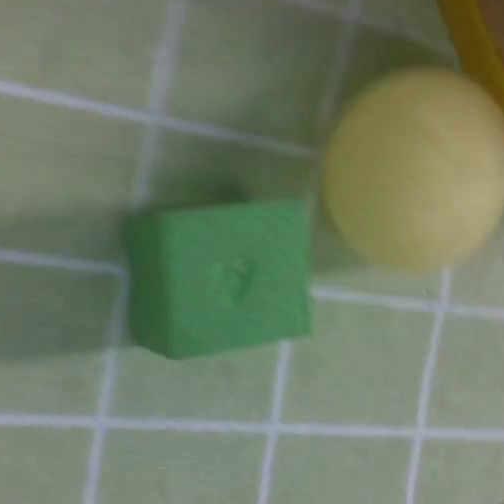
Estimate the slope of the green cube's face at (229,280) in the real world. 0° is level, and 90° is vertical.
0 degrees
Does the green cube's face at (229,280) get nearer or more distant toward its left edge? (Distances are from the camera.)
nearer
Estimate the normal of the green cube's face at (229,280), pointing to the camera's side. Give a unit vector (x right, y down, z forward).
[0.38, -0.03, -0.93]
